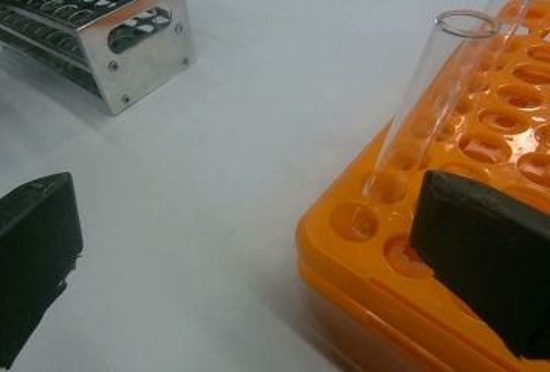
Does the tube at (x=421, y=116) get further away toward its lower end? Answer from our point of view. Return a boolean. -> True
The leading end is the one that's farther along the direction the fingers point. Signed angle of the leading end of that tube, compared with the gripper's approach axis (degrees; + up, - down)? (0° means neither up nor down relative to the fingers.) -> -57
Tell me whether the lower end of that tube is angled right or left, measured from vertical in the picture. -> Left.
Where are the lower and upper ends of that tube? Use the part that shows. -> (x=377, y=201) and (x=475, y=11)
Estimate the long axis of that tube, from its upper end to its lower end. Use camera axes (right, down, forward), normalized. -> (-0.07, 0.63, 0.77)
